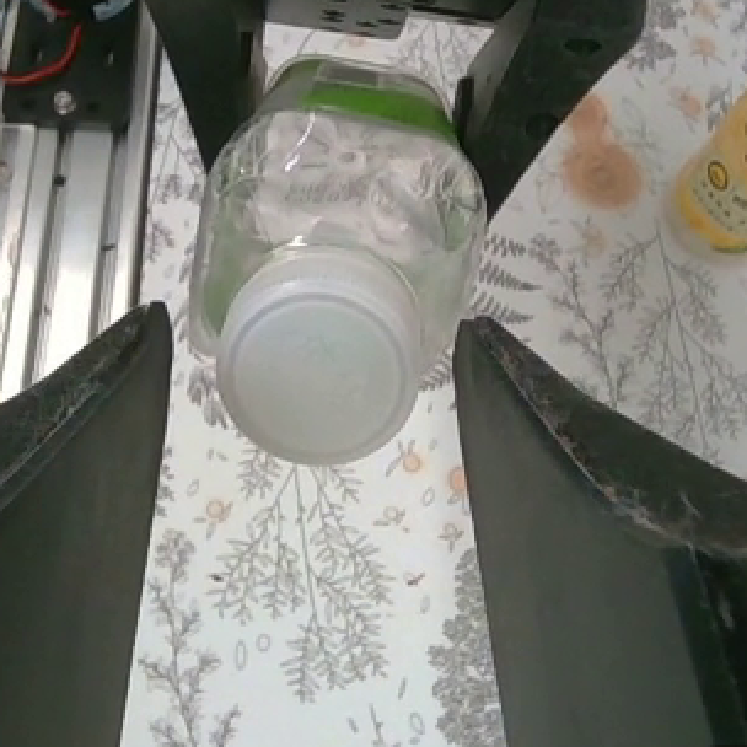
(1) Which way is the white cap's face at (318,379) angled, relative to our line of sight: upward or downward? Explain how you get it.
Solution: Normal (right, down, forward): [0.03, 0.44, -0.90]
Result: Downward.
